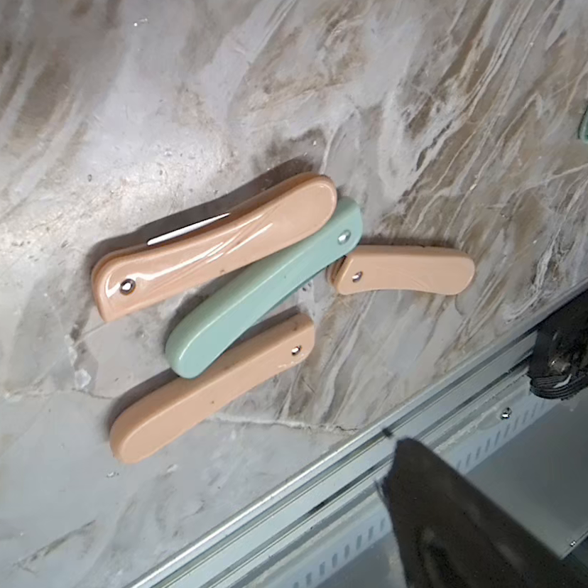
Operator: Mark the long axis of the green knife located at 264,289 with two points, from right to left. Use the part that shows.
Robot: 366,215 and 167,360
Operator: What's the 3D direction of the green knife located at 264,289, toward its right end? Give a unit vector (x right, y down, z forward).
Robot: x=0.78, y=-0.56, z=0.29
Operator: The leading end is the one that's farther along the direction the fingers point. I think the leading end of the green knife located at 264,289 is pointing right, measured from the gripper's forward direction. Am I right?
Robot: yes
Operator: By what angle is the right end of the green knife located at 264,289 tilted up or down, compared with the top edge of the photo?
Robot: 36° up
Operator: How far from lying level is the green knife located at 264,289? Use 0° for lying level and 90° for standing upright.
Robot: 1°
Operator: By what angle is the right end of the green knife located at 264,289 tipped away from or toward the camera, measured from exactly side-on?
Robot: 16° away
